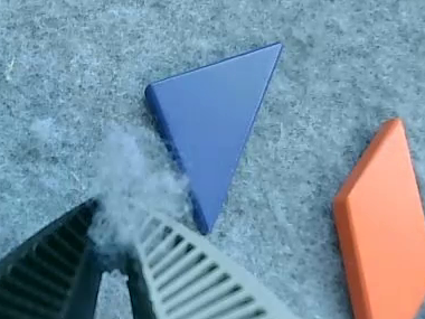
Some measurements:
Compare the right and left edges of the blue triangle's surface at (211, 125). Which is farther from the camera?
right
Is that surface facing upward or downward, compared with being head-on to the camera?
up
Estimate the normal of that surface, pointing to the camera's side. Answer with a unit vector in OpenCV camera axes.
x=0.27, y=-0.15, z=-0.95
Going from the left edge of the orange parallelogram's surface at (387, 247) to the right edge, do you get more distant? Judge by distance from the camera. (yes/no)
yes
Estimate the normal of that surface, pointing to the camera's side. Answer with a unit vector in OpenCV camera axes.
x=0.30, y=-0.16, z=-0.94
